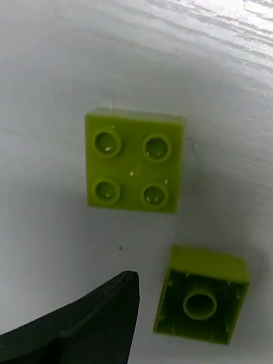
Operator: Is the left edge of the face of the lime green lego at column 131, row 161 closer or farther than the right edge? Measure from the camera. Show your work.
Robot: Normal (right, down, forward): [-0.15, 0.27, -0.95]
Result: farther
